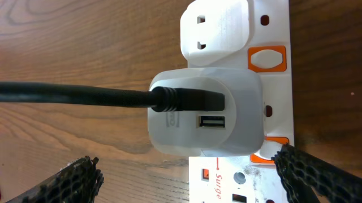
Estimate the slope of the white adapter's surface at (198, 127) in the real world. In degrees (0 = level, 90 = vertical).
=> 4 degrees
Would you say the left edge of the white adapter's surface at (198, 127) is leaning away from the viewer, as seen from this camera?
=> yes
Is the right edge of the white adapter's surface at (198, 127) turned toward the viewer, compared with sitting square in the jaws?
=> yes
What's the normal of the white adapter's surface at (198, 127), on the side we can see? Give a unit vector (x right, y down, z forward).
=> [-0.48, 0.05, -0.88]
